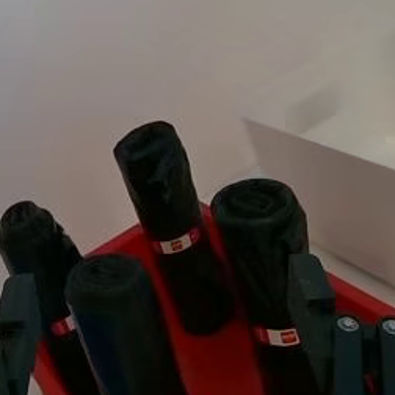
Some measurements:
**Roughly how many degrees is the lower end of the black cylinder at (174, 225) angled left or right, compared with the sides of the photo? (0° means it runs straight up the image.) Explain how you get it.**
Ends: lower (213, 331); upper (138, 127)
Result: 20 degrees right

